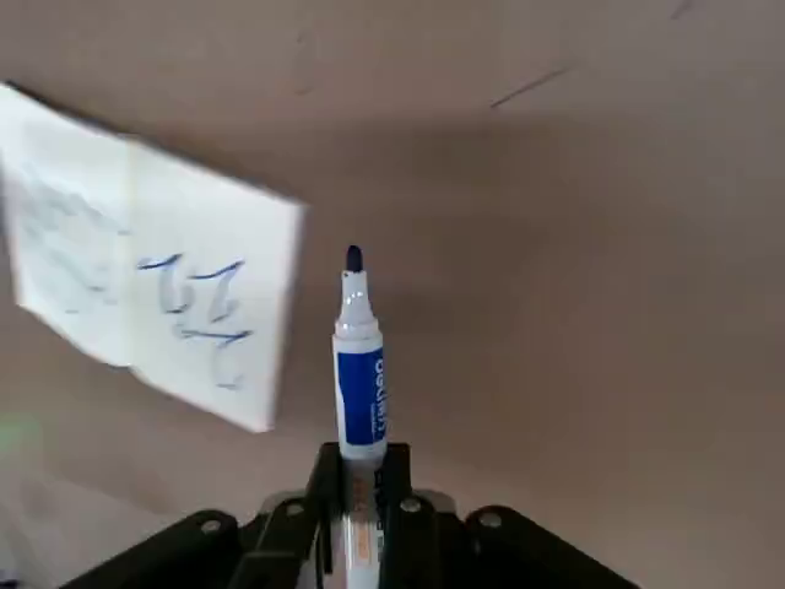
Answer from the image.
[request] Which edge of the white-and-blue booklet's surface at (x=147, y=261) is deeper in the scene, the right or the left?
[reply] Left
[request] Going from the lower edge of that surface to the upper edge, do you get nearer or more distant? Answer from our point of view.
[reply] Nearer
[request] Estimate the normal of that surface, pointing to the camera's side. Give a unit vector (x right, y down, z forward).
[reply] [-0.33, 0.38, -0.86]
